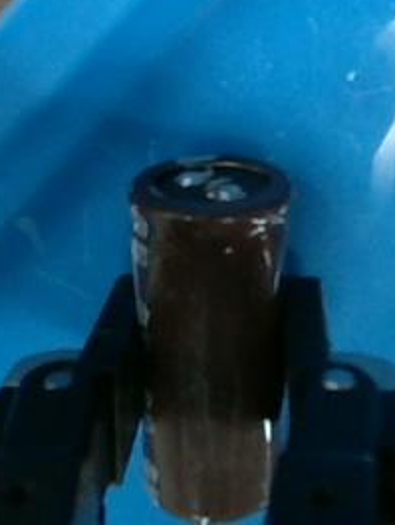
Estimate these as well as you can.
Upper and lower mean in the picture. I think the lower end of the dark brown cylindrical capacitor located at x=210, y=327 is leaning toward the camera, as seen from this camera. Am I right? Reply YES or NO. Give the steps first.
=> Ends: lower x=218, y=520; upper x=204, y=157
Axis, upper to lower (right, down, forward): x=0.05, y=0.89, z=0.46
Result: NO
